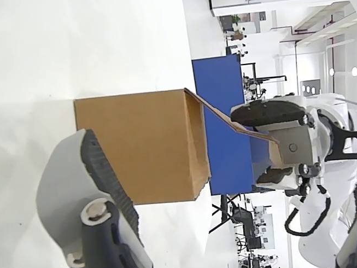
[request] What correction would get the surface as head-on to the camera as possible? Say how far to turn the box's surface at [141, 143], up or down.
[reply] turn it up by 2 degrees
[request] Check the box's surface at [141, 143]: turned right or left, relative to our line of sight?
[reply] left
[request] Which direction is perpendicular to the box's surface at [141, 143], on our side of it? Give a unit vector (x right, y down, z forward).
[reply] (-0.27, -0.01, -0.96)
